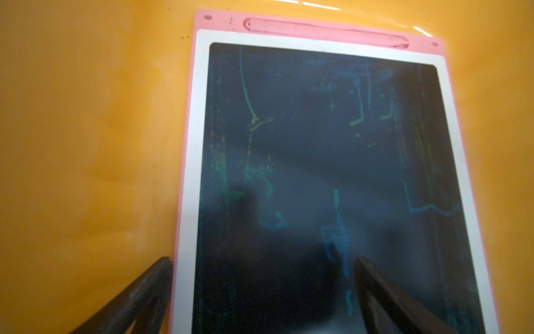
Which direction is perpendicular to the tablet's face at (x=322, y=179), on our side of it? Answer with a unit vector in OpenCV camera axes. (0.15, -0.14, -0.98)
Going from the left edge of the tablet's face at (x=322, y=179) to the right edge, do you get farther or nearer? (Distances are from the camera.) farther
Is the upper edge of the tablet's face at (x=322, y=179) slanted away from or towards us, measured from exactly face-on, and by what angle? away by 5°
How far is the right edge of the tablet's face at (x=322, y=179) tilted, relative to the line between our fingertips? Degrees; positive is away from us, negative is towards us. 8
